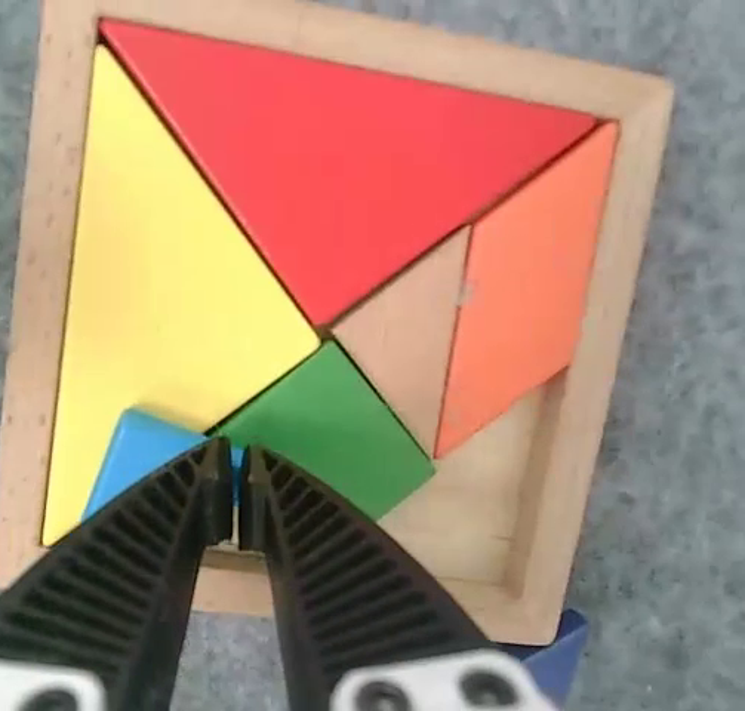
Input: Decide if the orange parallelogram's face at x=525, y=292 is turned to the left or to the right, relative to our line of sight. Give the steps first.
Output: Normal (right, down, forward): (0.23, 0.11, -0.97)
Result: To the right.
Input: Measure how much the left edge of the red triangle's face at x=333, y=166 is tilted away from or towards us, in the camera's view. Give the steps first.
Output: Normal (right, down, forward): (0.21, 0.10, -0.97)
Result: Towards us by 9 degrees.
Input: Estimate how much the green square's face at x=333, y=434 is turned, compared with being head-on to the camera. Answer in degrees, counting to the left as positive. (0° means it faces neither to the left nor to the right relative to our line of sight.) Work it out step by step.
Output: Normal (right, down, forward): (0.19, 0.12, -0.97)
Result: -8
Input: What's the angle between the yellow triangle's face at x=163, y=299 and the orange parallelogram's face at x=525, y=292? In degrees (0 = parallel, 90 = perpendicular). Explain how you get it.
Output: Normal (right, down, forward): (0.21, 0.11, -0.97)
Other normal: (0.23, 0.11, -0.97)
Result: 1 degree.
